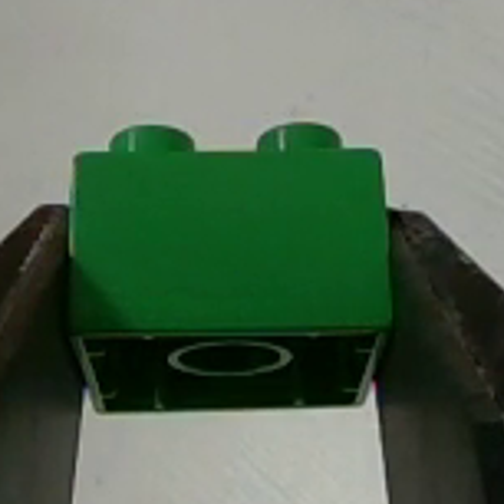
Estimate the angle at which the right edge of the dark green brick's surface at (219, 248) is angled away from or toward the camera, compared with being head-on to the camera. 2° toward.
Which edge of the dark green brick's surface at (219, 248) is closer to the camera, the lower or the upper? Lower.
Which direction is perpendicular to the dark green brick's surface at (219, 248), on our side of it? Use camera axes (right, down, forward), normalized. x=0.00, y=-0.29, z=-0.96
